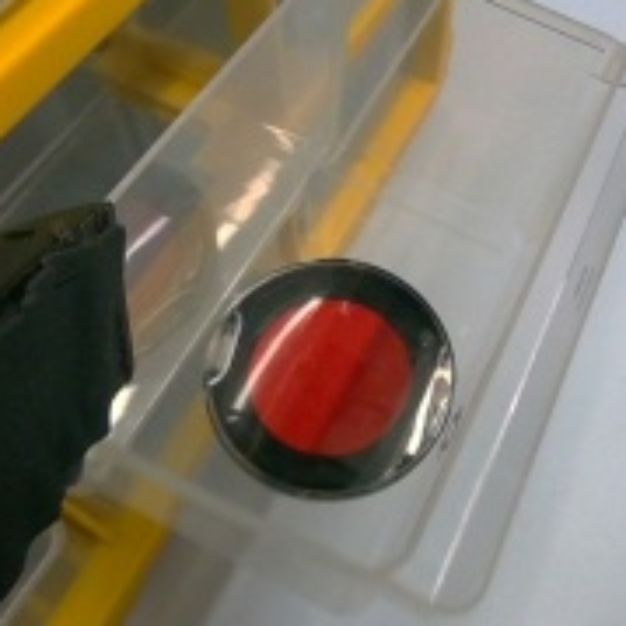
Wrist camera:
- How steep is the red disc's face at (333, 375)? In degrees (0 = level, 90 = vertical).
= 3 deg
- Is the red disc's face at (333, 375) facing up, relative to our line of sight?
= yes
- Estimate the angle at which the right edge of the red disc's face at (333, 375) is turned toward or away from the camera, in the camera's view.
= away by 2 deg
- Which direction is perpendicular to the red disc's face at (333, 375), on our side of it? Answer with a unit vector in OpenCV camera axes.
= (0.01, -0.38, -0.93)
